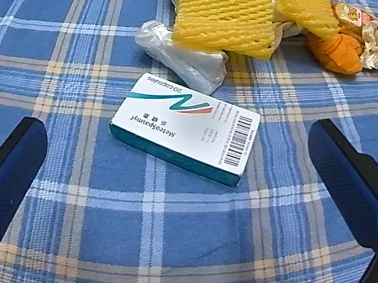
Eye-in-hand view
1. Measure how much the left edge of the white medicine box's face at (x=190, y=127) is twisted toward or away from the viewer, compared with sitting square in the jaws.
4° toward the viewer
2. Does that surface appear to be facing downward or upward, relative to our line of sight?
upward
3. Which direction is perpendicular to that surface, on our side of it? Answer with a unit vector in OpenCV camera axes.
(0.10, -0.45, -0.89)
